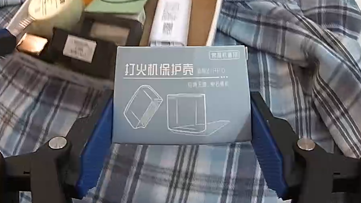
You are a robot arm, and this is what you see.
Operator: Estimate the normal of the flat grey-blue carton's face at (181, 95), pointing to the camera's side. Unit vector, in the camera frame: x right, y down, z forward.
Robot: [0.00, -0.14, -0.99]
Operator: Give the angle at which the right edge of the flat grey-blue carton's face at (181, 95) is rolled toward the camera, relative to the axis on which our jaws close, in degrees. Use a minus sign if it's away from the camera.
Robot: 1
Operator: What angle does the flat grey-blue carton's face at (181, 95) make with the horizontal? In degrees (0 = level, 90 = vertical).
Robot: 15 deg
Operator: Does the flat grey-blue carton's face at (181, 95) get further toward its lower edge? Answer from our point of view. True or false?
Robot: False
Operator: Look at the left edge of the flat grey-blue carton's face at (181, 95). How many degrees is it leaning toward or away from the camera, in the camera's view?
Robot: 0 deg
